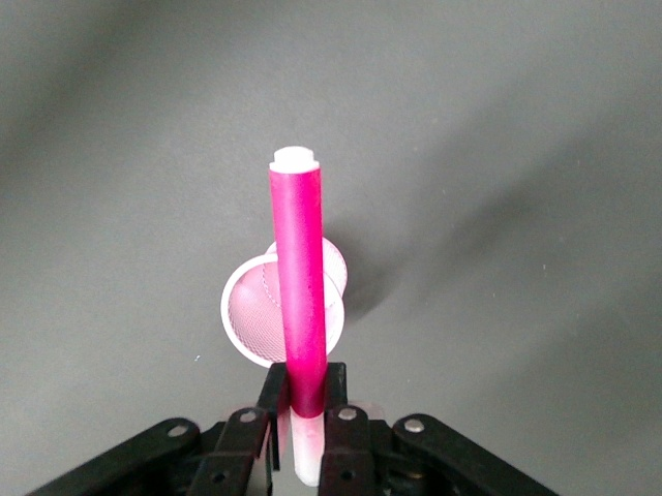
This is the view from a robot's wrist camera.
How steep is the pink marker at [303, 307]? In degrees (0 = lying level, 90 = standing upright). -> 11°
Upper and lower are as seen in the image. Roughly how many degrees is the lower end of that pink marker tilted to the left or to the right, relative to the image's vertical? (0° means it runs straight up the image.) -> To the right by 3°
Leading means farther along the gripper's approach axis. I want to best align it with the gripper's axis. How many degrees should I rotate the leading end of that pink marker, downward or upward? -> Turn it upward by 70°
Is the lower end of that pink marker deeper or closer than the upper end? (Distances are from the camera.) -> Deeper
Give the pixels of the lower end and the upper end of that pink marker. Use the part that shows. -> [312, 485] and [296, 146]
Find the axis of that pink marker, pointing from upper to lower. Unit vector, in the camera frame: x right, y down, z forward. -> x=0.01, y=0.91, z=0.42
